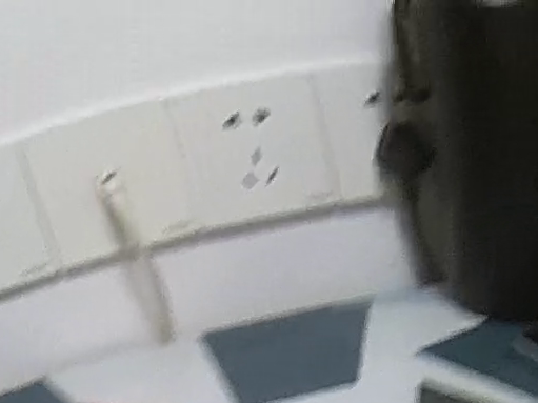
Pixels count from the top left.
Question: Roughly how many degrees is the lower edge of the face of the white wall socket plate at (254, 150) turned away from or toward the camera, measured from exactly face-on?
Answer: away by 4°

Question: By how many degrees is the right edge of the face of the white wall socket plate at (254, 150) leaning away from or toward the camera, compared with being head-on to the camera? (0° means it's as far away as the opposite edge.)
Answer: away by 11°

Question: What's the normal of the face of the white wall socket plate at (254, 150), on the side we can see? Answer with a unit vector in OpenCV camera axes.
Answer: [0.20, 0.14, -0.97]

